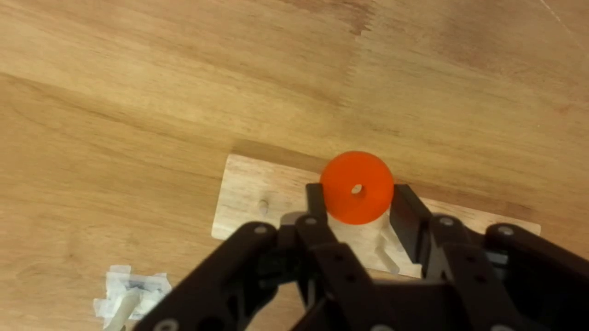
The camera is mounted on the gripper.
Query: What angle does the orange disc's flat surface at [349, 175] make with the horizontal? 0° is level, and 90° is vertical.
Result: 13°.
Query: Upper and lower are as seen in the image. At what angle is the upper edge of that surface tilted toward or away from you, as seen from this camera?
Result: 1° away.
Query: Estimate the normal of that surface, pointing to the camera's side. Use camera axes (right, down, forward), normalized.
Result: (-0.03, -0.04, -1.00)
